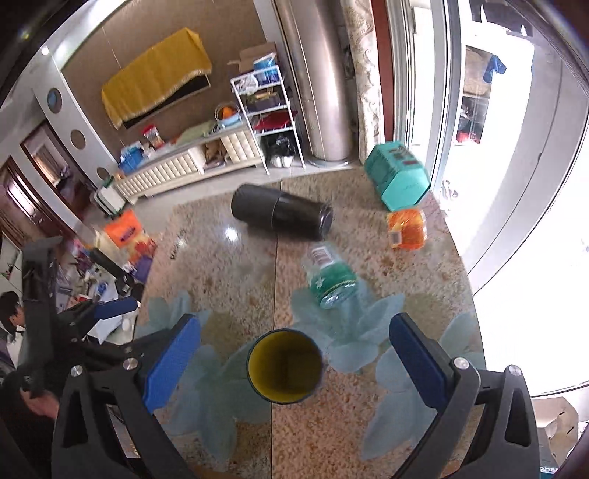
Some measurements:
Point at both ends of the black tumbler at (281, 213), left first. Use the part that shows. (231, 199) and (330, 229)
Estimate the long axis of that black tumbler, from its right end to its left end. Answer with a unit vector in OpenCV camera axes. x=-0.89, y=-0.31, z=0.33
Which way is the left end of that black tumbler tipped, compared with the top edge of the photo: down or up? Up.
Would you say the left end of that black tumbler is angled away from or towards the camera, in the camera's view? Away.
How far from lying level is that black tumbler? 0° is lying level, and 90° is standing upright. 7 deg.
